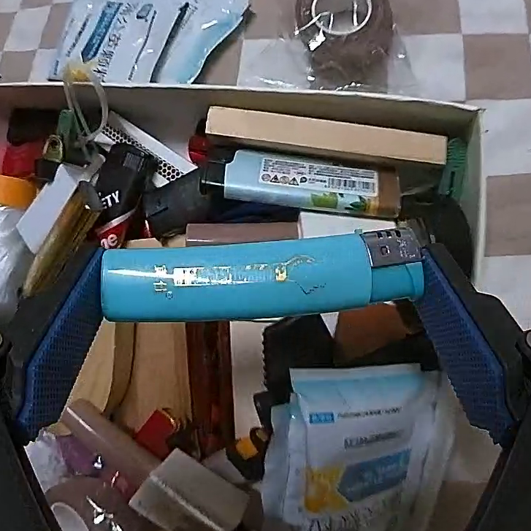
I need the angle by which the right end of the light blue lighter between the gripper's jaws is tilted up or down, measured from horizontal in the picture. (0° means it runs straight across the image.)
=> Up by 6 degrees.
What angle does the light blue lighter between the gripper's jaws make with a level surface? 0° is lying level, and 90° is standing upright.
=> 14 degrees.
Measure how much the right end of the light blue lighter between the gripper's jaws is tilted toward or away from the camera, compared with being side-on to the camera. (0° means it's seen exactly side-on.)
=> Toward by 1 degree.
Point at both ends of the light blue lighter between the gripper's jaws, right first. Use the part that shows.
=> column 423, row 258 and column 101, row 291
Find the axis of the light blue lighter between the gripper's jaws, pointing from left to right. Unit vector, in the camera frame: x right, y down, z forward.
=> (0.99, -0.11, -0.01)
